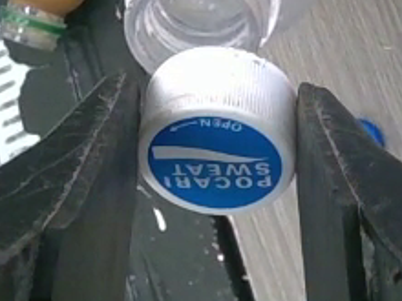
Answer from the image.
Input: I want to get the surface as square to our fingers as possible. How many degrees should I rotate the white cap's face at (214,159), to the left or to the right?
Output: turn it 3° to the right
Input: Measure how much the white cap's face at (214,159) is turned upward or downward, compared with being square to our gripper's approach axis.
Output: 17° upward
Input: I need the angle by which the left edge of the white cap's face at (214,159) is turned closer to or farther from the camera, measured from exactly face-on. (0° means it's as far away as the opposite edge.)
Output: 6° farther from the camera
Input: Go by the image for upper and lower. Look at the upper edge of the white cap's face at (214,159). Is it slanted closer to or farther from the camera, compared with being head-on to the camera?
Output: closer to the camera
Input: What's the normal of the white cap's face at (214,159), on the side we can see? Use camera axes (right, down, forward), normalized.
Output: [-0.08, 0.69, -0.72]
